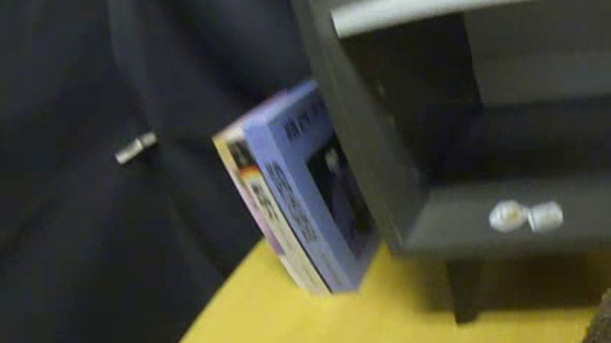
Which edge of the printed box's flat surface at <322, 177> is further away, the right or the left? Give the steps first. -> Normal (right, down, forward): [0.79, -0.12, -0.60]
Result: Right.
